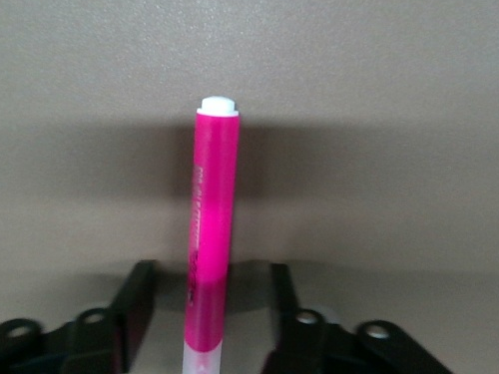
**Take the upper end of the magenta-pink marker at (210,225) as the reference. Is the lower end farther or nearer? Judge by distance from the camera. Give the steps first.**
Ends: lower (201,373); upper (219,97)
Axis, upper to lower (right, down, forward): (-0.09, 0.93, 0.35)
Result: farther

